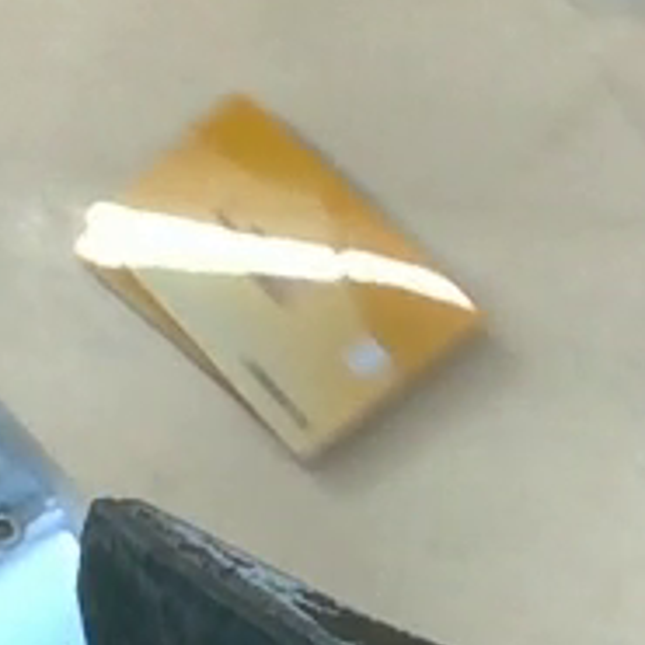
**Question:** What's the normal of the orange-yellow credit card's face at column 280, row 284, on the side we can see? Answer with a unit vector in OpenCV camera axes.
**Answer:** [-0.24, -0.35, -0.90]

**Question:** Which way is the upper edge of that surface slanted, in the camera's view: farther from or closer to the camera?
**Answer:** Farther

